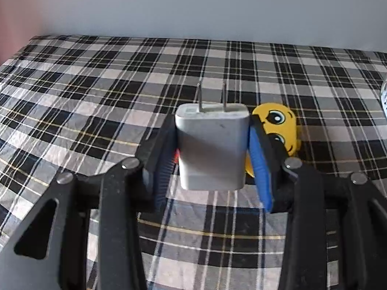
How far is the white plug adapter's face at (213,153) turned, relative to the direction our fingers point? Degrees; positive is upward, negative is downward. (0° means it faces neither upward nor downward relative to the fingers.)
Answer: 1
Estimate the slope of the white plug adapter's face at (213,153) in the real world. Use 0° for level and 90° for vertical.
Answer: 72 degrees
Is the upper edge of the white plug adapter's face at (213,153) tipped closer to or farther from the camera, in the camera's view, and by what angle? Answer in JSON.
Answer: {"direction": "closer", "degrees": 37}
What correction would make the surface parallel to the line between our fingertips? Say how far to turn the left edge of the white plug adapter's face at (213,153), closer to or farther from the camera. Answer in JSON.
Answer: {"turn": "closer", "degrees": 2}
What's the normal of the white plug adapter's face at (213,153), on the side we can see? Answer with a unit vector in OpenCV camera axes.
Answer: (-0.10, 0.57, -0.81)
